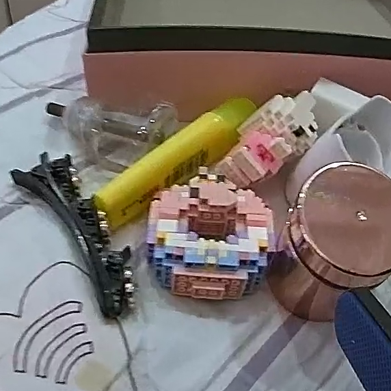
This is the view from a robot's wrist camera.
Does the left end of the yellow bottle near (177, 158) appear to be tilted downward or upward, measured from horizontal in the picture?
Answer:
Down.
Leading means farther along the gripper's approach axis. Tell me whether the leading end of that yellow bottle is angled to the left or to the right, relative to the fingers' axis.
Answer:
Right.
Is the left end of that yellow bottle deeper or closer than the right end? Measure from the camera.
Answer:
Closer.
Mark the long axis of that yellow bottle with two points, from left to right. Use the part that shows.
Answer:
(99, 214) and (254, 103)
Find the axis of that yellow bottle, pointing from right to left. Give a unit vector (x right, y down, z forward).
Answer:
(-0.69, 0.55, -0.47)
